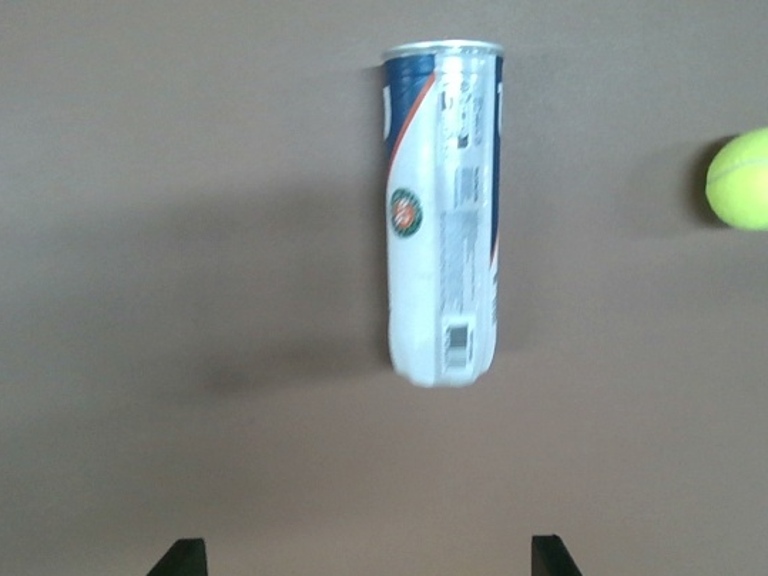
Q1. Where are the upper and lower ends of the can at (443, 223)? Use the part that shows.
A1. (442, 40) and (443, 386)

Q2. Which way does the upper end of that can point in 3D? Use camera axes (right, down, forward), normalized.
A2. [-0.03, -0.98, -0.21]

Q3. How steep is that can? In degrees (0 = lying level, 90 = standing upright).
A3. 1°

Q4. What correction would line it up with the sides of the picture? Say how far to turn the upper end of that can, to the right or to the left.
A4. 0°

